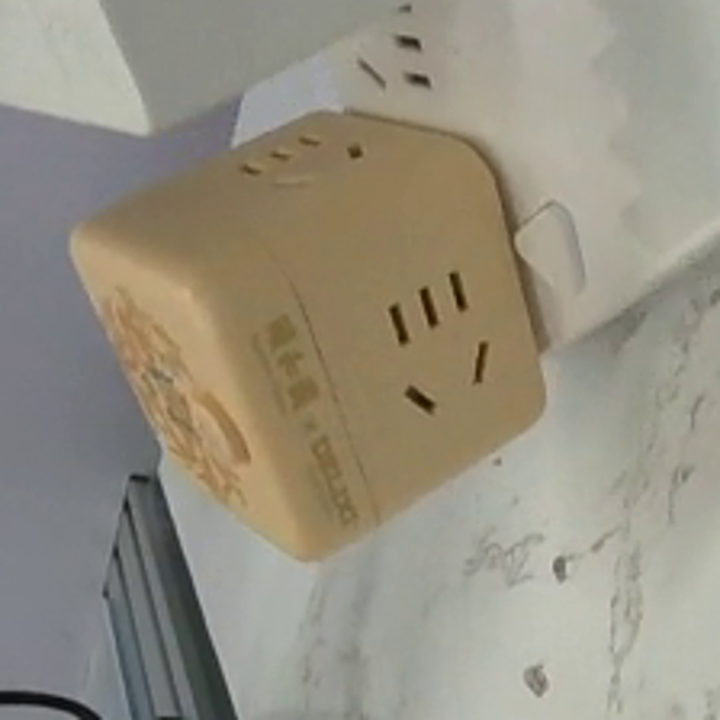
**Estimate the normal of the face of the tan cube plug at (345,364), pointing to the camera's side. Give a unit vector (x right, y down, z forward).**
(0.51, 0.23, -0.83)

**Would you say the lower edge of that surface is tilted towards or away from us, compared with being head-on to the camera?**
away

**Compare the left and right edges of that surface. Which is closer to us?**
left

